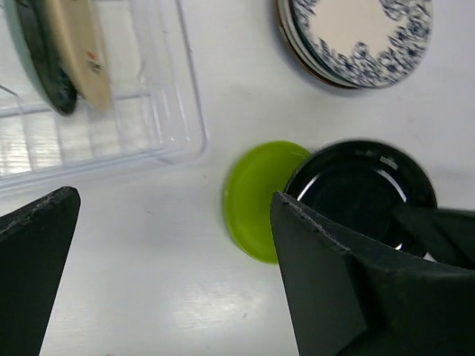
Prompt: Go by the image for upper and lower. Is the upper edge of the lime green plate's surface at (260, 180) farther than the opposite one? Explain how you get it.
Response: Normal (right, down, forward): [0.45, 0.12, -0.88]
Result: No.

